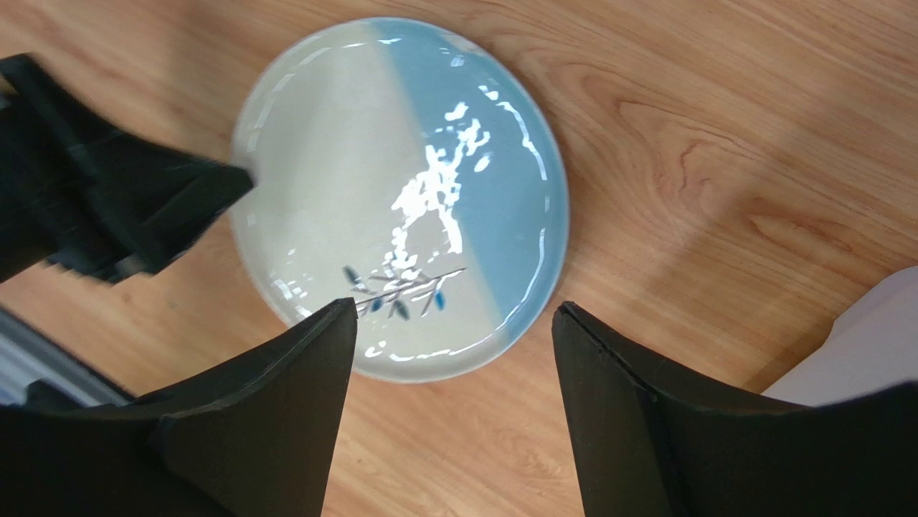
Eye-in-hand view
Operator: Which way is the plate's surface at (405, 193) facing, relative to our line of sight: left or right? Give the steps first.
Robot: Normal (right, down, forward): (-0.27, 0.28, -0.92)
Result: left
